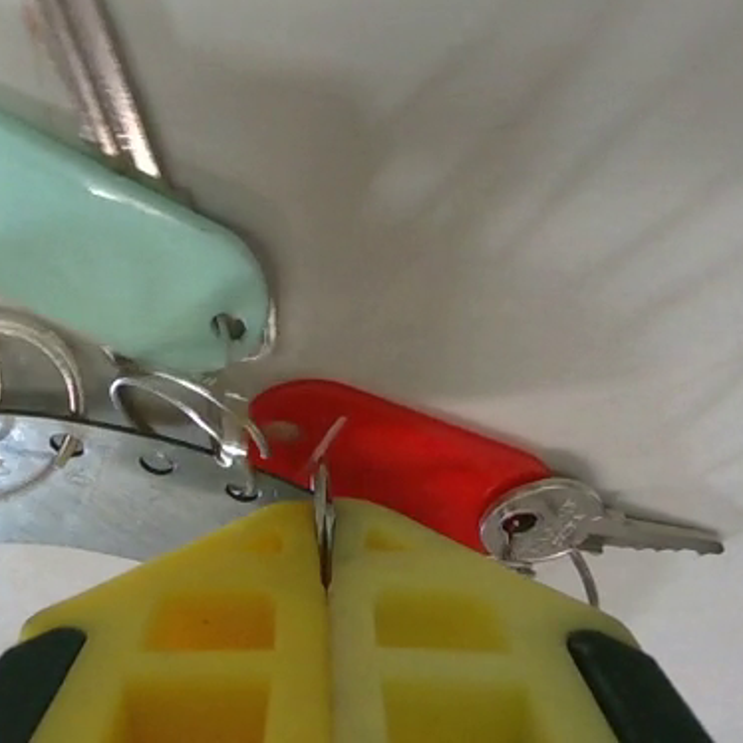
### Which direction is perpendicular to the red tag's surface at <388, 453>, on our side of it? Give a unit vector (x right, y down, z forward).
x=0.06, y=0.63, z=-0.78

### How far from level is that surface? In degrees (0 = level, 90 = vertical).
3°

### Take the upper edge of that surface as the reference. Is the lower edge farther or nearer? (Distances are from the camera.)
farther

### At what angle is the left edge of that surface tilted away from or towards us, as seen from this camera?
towards by 6°

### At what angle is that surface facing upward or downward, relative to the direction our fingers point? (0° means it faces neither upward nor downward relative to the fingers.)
down by 4°

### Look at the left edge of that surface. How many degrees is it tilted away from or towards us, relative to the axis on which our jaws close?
towards by 1°

